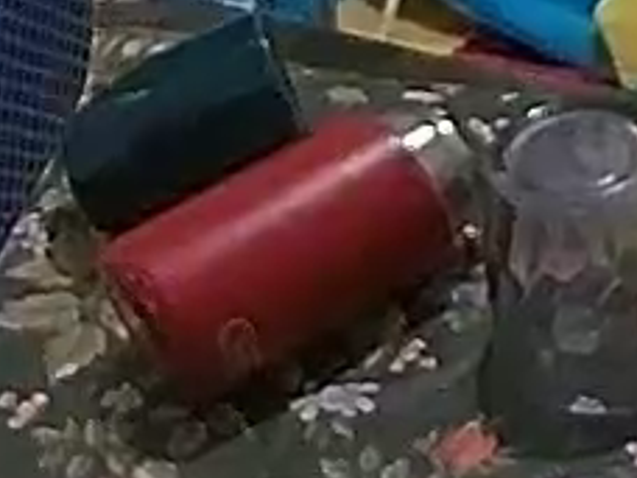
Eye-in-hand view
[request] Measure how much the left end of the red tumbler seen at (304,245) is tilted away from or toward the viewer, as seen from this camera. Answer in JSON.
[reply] {"direction": "toward", "degrees": 16}
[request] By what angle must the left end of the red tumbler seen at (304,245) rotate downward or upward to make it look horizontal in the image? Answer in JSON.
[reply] {"turn": "up", "degrees": 29}
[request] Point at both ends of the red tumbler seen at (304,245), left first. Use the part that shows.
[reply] (135,334) and (471,151)
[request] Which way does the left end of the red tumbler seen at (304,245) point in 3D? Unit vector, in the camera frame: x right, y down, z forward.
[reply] [-0.83, 0.48, -0.28]
